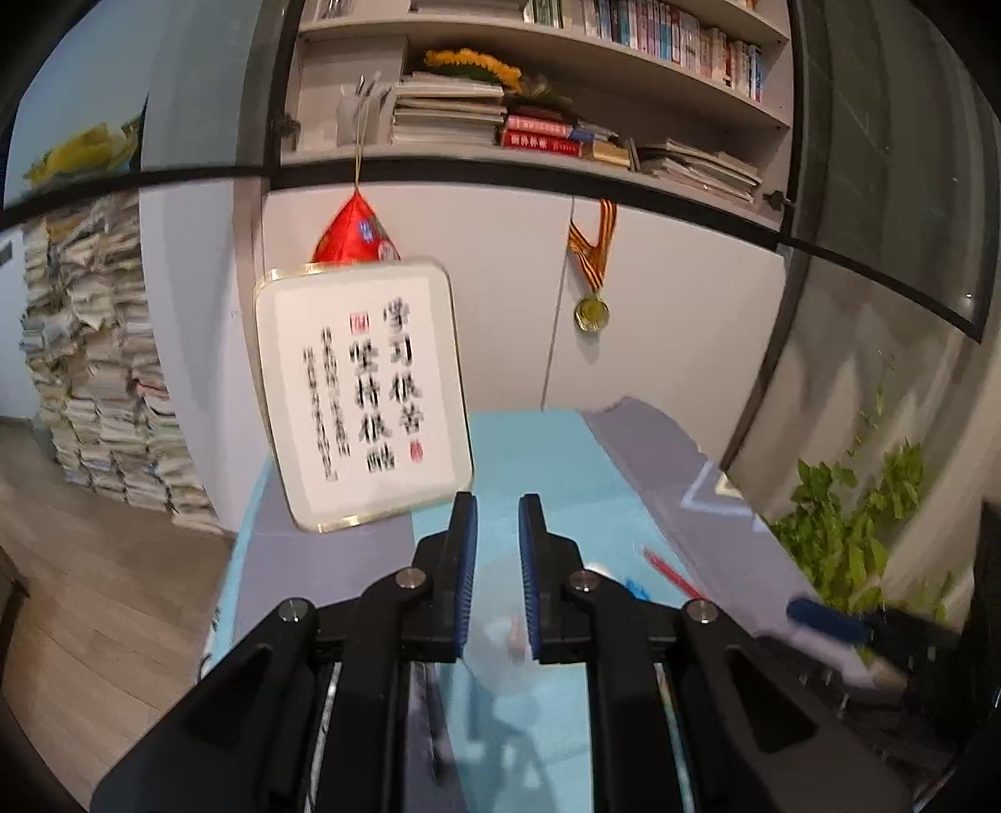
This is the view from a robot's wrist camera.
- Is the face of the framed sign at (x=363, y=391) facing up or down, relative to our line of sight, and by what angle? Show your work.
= Normal (right, down, forward): [0.47, 0.08, -0.88]
Result: Down by 2 degrees
